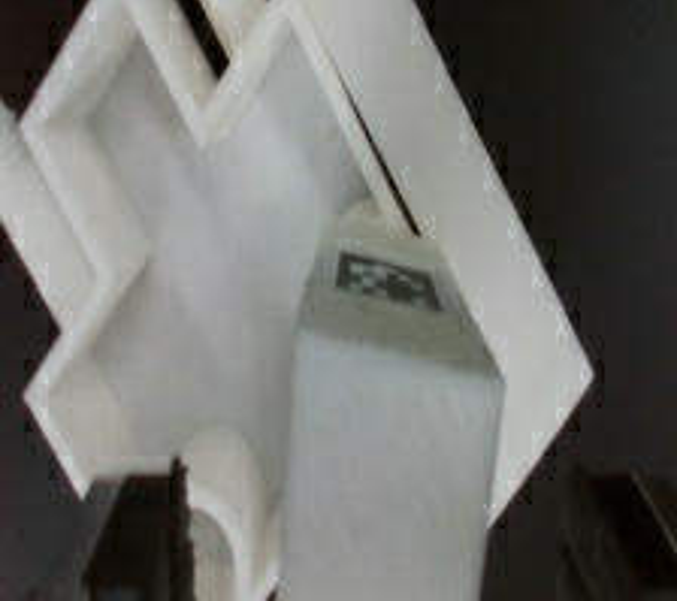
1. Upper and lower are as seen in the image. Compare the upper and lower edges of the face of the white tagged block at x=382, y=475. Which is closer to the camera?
Upper
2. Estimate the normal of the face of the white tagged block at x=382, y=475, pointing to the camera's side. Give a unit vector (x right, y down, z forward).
x=-0.06, y=0.29, z=-0.96
